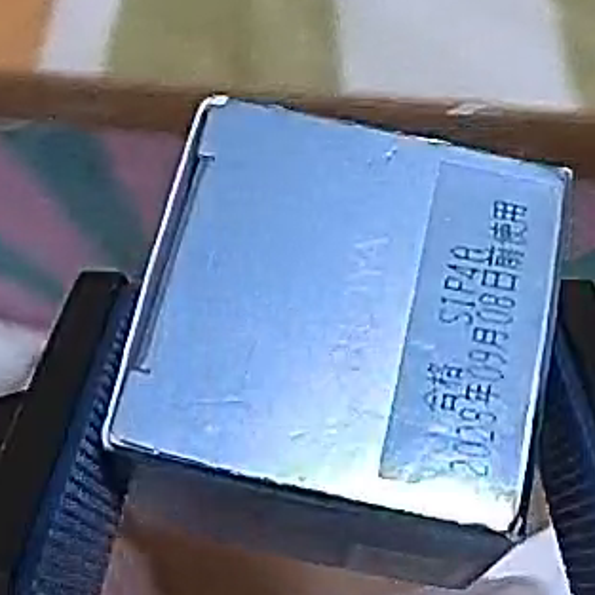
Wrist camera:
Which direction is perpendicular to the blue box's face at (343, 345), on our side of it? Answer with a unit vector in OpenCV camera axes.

[0.06, -0.35, -0.94]

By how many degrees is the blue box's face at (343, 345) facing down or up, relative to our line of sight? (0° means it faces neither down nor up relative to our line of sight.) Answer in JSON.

{"direction": "up", "degrees": 18}

